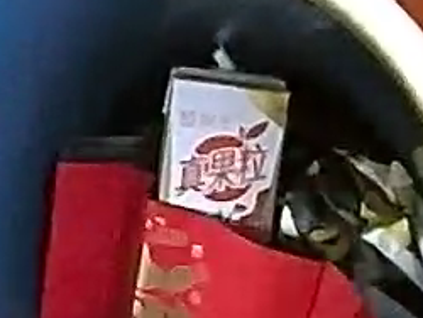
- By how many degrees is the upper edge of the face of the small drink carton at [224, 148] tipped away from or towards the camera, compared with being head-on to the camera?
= towards by 13°
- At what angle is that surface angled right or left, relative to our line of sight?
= right by 4°
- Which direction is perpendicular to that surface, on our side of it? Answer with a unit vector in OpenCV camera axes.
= (0.06, 0.23, -0.97)
